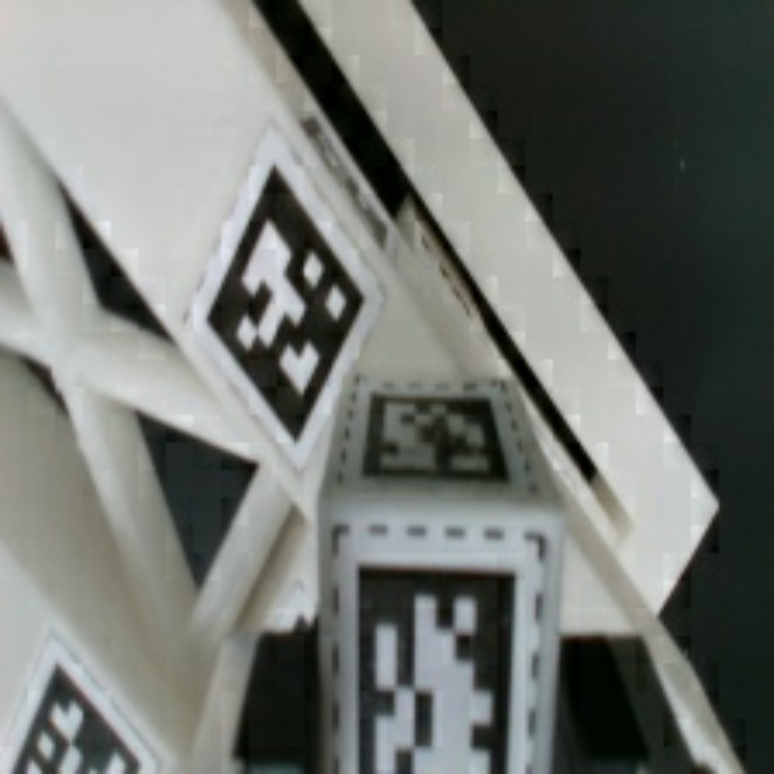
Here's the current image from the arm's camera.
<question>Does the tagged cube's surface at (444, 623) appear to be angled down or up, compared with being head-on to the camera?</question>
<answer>down</answer>
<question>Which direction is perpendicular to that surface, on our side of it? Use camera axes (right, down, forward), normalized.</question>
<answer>x=-0.02, y=0.26, z=-0.97</answer>
